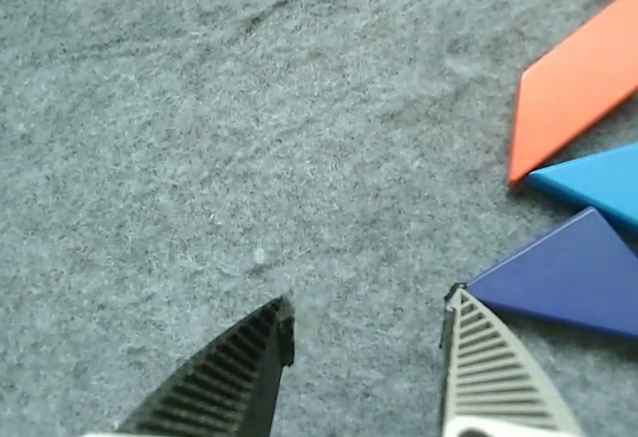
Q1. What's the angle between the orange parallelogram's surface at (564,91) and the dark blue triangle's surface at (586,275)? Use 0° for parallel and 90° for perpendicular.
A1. 3 deg.

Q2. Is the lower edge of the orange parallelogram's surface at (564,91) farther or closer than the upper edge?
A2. Closer.

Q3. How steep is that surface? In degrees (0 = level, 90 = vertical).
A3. 1 deg.

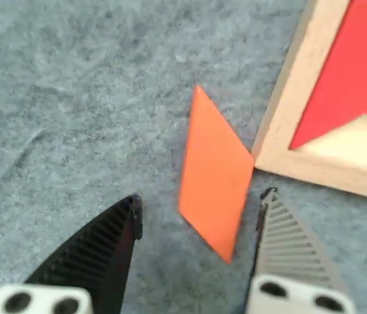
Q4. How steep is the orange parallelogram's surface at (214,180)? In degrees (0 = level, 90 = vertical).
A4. 0 deg.

